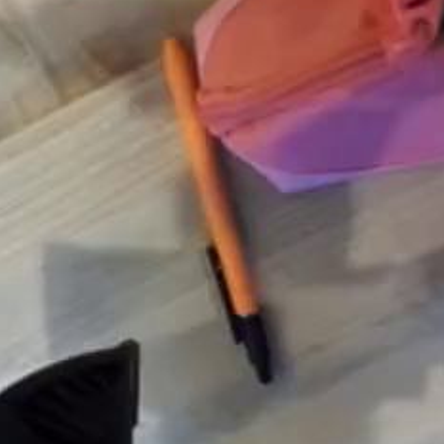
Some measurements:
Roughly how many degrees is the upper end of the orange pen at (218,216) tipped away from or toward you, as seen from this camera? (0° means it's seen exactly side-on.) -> 7 degrees toward
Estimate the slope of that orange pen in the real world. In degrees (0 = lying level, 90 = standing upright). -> 1 degree
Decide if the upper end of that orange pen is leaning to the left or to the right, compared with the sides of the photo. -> left
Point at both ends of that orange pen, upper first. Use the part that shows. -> (169,38) and (263,383)
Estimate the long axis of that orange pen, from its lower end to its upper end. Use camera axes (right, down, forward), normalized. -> (-0.27, -0.95, -0.13)
